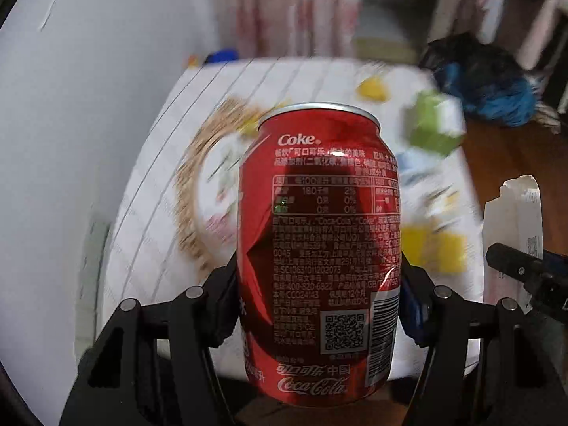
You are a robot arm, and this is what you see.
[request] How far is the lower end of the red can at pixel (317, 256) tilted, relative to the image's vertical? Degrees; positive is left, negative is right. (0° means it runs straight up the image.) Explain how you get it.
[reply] Ends: lower (318, 406); upper (316, 103)
Result: 0
